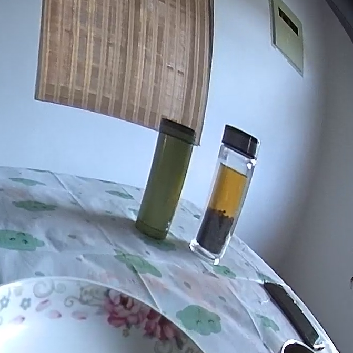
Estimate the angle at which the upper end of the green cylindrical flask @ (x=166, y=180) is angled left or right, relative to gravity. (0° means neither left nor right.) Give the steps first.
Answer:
Ends: upper (x=179, y=123); lower (x=148, y=237)
Axis, lower to upper (right, down, forward): x=0.33, y=-0.94, z=-0.09
Up: x=0.33, y=-0.93, z=-0.12
Result: 0°
